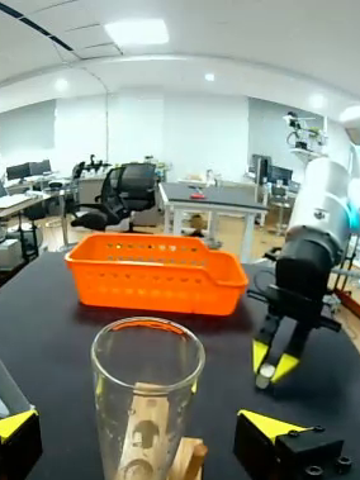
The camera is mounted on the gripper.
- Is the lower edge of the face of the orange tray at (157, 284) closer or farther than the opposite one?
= farther
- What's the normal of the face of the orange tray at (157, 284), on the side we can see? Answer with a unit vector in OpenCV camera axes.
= x=-0.01, y=0.44, z=-0.90
